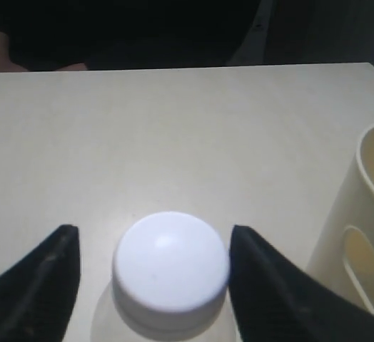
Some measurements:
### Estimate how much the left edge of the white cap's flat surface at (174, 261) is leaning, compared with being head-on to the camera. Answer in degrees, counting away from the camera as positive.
-3

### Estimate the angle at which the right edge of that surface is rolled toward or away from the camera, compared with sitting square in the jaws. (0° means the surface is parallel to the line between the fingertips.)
1 degree toward

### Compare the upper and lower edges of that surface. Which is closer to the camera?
Lower

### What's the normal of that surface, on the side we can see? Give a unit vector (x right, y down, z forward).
(0.07, -0.71, -0.70)

